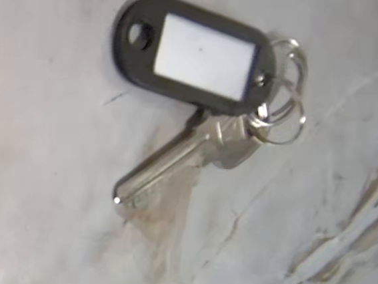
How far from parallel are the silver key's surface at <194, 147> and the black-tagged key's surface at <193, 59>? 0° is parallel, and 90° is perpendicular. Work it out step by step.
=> Normal (right, down, forward): [0.78, 0.15, -0.61]
Other normal: [0.74, -0.03, -0.67]
Result: 11 deg.
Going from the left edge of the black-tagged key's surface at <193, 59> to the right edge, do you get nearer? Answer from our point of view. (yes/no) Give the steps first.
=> Normal (right, down, forward): [0.74, -0.03, -0.67]
Result: No.
